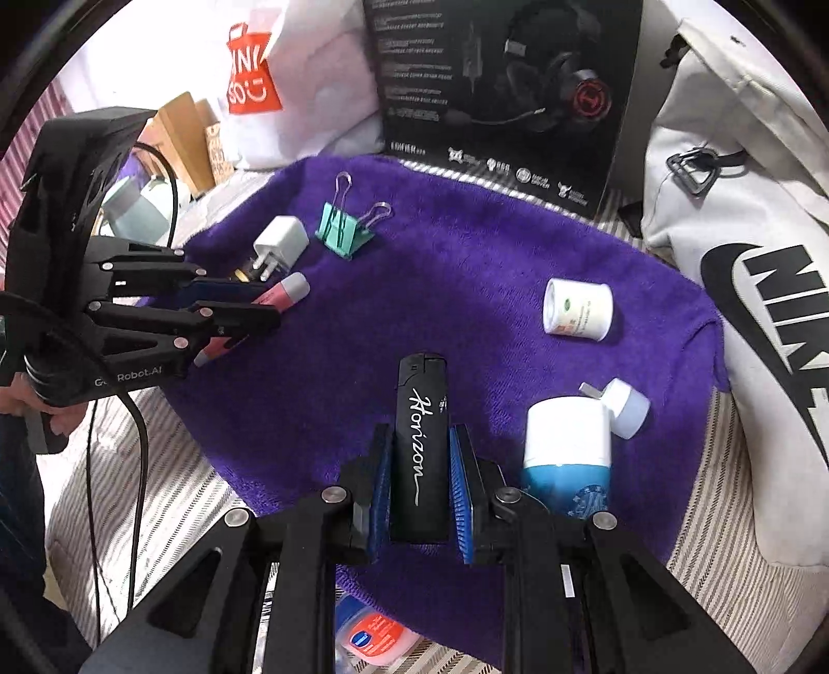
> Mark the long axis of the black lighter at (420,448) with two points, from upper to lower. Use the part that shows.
(422,353) and (419,543)
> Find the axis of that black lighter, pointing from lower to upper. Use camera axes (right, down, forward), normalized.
[0.03, -0.83, 0.56]
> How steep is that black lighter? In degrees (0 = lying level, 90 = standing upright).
3°
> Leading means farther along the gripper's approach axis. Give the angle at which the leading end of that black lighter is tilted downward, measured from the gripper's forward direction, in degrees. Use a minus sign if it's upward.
-44
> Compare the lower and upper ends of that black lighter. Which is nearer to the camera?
Lower
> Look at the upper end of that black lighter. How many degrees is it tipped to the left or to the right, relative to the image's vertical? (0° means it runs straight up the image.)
1° right
